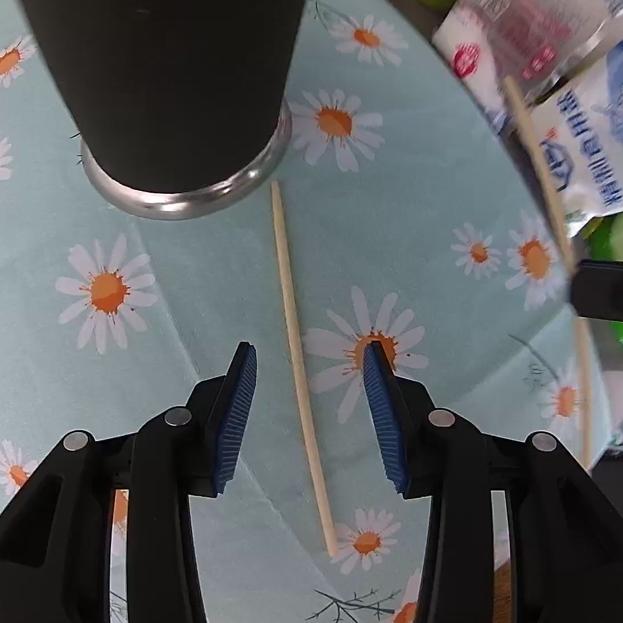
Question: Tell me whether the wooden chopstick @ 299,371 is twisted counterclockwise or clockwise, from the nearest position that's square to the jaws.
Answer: Counterclockwise

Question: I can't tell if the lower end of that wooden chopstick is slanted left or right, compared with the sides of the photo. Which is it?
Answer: Right

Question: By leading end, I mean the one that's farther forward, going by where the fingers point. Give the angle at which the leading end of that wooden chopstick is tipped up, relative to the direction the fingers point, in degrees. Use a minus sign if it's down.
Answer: 62

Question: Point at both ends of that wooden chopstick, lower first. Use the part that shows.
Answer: 332,557 and 273,180

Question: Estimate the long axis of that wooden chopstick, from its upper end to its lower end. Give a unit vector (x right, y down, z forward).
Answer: (0.15, 0.99, -0.08)

